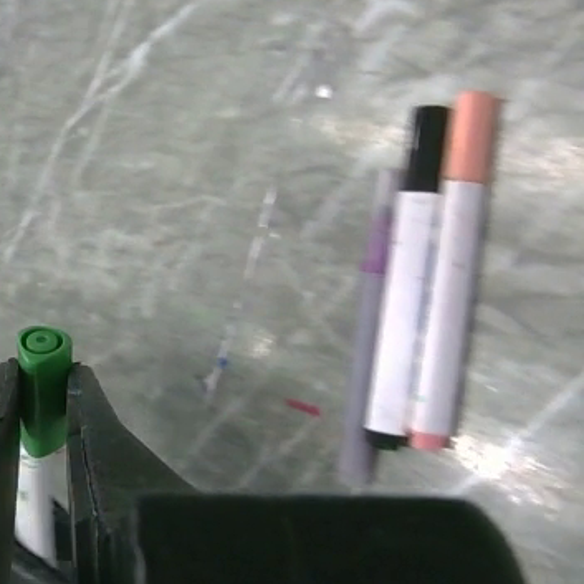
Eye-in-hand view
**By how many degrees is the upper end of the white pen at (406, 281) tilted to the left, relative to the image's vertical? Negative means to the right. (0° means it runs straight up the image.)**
-8

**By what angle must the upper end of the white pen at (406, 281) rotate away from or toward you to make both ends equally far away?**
turn it toward me by 2 degrees

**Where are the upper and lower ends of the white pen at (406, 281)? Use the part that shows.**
(430, 106) and (382, 448)

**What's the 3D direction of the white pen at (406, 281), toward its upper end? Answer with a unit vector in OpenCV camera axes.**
(0.13, -0.99, 0.00)

